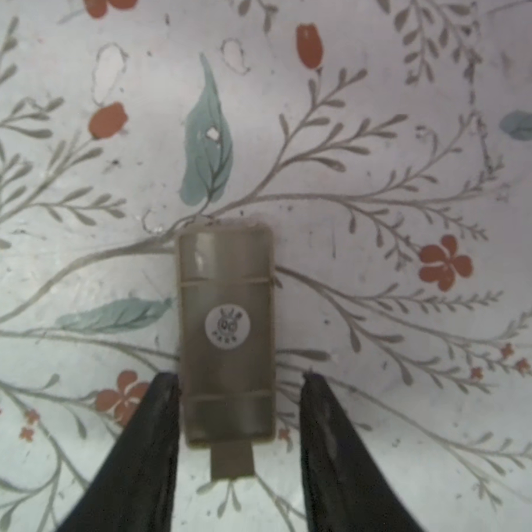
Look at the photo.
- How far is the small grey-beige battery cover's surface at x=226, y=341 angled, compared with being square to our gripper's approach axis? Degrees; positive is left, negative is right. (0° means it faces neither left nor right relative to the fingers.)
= -5
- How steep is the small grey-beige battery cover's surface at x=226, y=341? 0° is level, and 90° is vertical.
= 5°
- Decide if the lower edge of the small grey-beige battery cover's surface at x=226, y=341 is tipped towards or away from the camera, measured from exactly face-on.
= away
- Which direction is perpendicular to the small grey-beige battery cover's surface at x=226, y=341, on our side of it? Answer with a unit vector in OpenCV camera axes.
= x=0.15, y=0.29, z=-0.95
